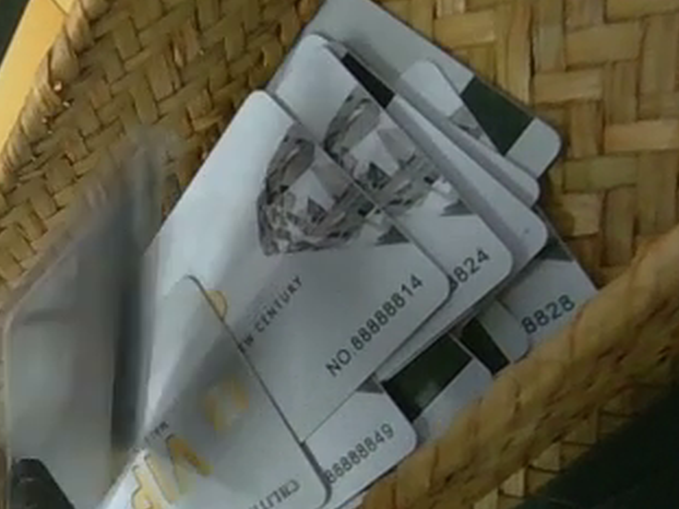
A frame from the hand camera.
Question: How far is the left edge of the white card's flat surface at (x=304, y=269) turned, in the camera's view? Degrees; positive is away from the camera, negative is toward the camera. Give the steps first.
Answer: Normal (right, down, forward): x=-0.52, y=0.04, z=-0.85
Result: 33

